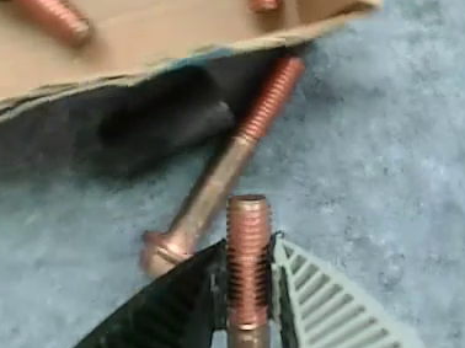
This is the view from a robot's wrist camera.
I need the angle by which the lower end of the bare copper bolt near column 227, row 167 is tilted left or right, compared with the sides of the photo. Left by 34 deg.
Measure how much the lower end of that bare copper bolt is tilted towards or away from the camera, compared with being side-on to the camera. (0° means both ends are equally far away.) Towards by 3 deg.
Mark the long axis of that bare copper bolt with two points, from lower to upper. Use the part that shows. column 153, row 276 and column 300, row 58
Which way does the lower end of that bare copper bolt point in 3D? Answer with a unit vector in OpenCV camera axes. (-0.56, 0.83, -0.04)
